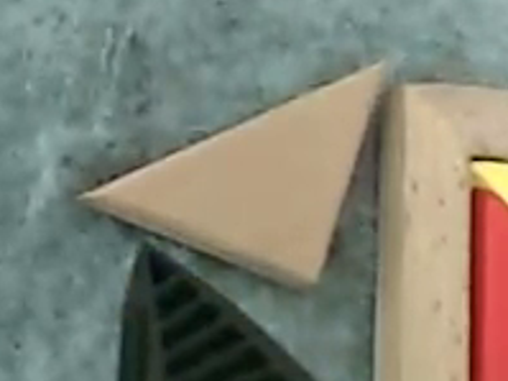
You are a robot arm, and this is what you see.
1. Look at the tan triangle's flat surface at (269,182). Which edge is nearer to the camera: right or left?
The left edge.
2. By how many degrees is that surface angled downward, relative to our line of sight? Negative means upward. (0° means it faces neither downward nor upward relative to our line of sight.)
-8
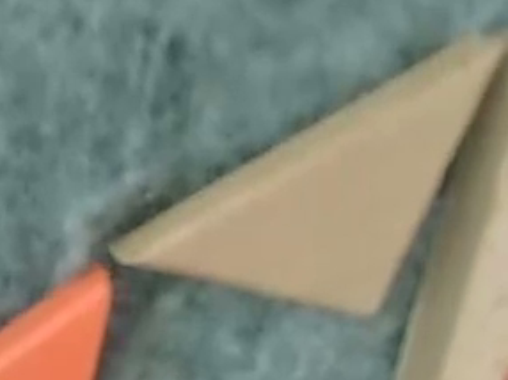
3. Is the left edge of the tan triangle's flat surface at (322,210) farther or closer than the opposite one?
Closer.
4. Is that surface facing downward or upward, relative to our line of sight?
Downward.
